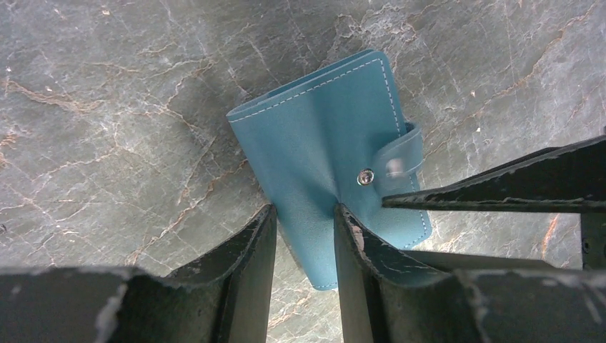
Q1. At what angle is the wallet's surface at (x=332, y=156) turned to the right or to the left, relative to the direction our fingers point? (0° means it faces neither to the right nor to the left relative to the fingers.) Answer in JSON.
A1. {"direction": "right", "degrees": 14}

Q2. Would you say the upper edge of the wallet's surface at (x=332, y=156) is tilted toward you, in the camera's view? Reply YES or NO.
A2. YES

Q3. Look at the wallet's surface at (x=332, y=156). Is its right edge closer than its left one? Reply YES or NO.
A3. NO

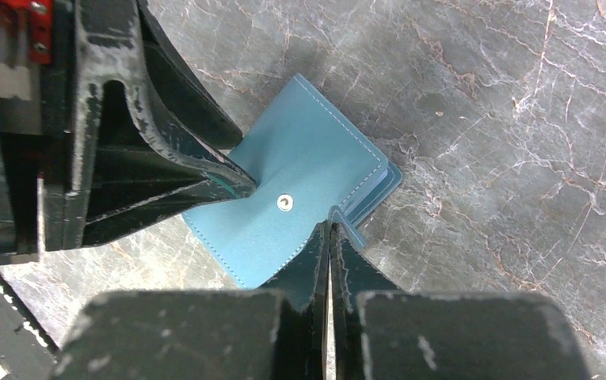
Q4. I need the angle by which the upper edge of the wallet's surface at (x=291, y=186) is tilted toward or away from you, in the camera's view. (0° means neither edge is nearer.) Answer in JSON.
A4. {"direction": "none", "degrees": 0}

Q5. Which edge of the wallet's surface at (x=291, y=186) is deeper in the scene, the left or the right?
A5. The left edge.

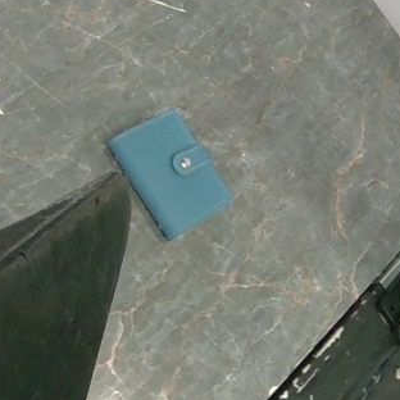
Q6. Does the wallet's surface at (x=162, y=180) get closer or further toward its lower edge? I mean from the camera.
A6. Closer.

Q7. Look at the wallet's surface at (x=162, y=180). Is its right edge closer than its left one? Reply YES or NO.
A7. NO

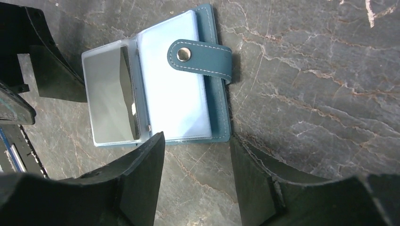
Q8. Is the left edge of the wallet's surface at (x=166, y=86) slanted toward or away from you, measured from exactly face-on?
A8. Away.

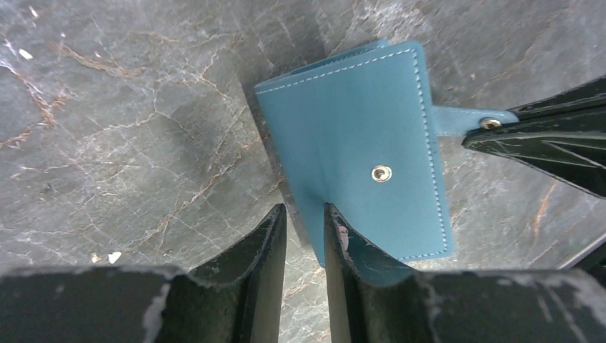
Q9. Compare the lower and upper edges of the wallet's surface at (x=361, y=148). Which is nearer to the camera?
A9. The upper edge.

